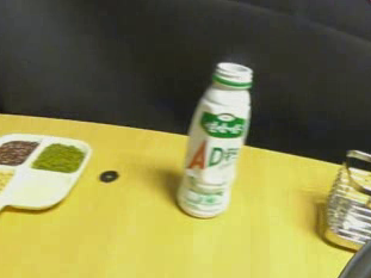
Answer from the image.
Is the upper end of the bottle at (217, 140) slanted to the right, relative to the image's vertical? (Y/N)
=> Y
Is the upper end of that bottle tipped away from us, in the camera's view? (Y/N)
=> N
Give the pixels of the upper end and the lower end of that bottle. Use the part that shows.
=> (237, 64) and (198, 217)
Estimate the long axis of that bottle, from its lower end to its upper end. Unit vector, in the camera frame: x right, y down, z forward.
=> [0.16, -0.92, -0.35]
